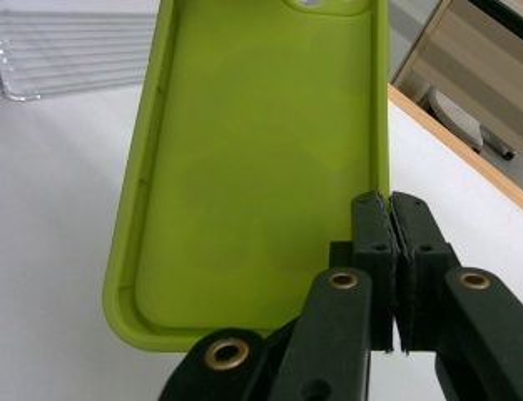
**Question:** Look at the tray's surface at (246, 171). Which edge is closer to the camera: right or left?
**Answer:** Right.

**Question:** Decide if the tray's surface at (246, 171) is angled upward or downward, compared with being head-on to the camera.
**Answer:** Up.

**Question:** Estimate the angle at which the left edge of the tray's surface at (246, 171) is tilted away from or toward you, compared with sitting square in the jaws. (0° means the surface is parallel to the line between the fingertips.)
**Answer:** Toward by 3 degrees.

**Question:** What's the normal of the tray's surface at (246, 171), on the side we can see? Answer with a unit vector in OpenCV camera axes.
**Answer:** x=-0.17, y=-0.23, z=-0.96

